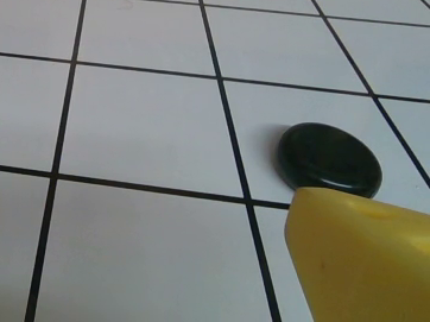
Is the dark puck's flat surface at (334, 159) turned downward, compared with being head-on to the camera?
no
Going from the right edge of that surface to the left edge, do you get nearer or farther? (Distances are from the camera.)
nearer
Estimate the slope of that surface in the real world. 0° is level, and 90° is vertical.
3 deg
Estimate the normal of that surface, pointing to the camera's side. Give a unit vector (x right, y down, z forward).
[0.27, -0.62, -0.73]
